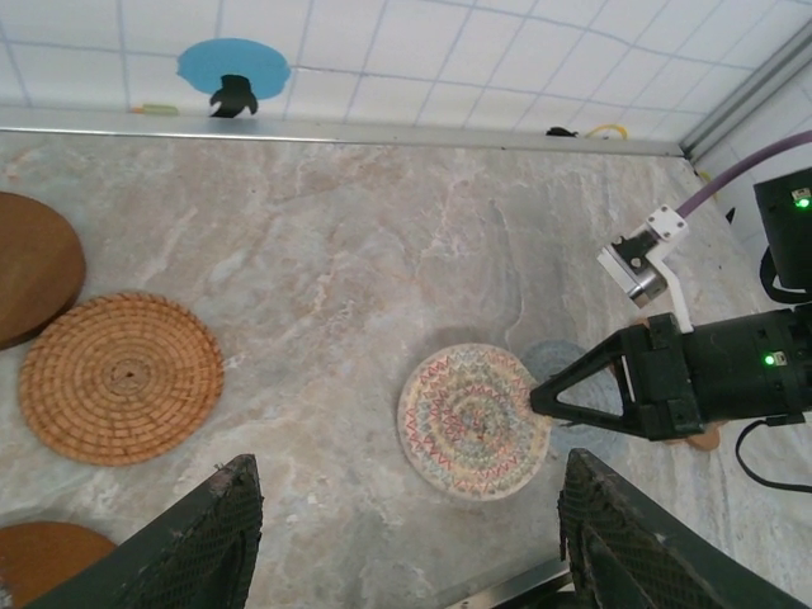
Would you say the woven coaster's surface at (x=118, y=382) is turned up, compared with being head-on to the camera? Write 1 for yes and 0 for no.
1

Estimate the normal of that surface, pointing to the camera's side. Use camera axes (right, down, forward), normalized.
[0.34, -0.47, -0.82]

